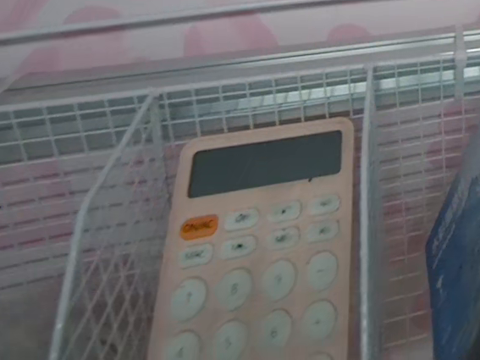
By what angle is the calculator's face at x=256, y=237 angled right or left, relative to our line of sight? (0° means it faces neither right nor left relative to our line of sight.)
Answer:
left by 10°
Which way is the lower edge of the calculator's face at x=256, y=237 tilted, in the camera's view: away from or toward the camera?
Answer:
toward
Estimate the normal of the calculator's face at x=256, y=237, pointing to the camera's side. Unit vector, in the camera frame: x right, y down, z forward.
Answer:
(-0.19, -0.25, -0.95)
